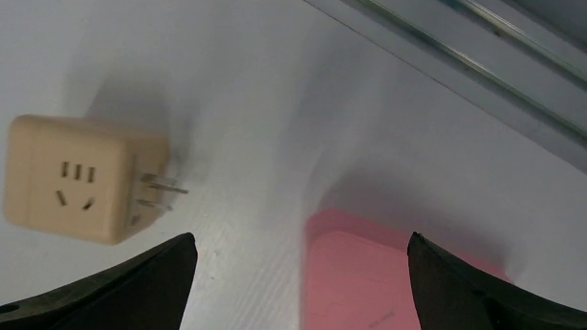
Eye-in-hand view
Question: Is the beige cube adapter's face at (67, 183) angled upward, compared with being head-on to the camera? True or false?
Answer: False

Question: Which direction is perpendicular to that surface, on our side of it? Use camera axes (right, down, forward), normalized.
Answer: (-0.06, 0.14, -0.99)

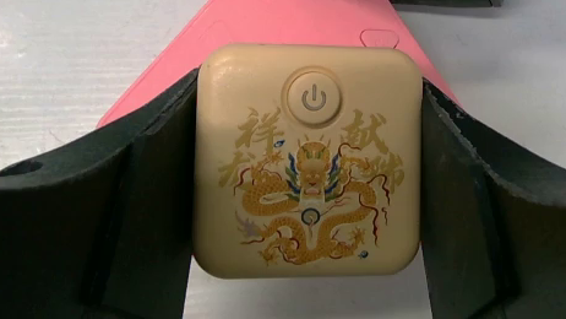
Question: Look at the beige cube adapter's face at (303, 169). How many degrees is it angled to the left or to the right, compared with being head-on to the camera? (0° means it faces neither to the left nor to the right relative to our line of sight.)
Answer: Left by 1 degree

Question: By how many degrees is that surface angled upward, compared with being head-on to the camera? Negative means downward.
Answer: -7

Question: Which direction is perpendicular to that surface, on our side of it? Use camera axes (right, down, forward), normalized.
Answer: (-0.06, 0.11, -0.99)

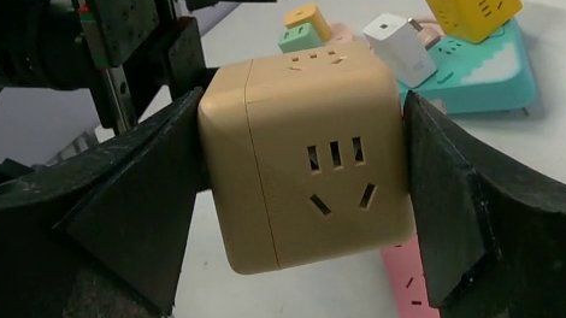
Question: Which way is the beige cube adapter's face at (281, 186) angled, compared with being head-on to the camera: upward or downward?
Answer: Down

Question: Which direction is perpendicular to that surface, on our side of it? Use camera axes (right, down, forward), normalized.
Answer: (-0.01, 0.37, -0.93)

